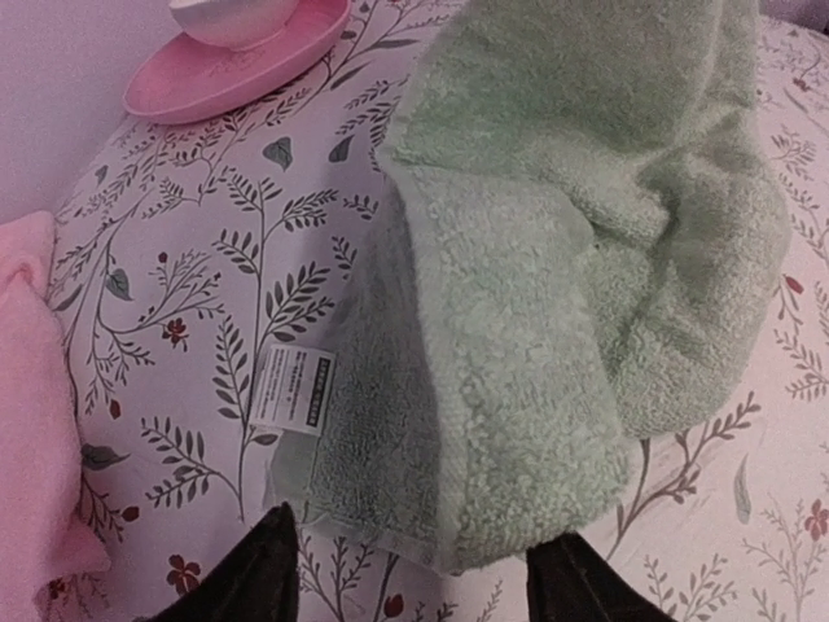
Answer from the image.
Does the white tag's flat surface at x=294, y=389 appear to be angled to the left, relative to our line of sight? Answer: Yes.
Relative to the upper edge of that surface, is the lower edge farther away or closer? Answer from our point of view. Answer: Closer.
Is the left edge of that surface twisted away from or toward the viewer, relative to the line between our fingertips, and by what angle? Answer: 9° away from the viewer.
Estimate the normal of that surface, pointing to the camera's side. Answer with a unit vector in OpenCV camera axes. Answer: x=-0.15, y=-0.48, z=-0.86
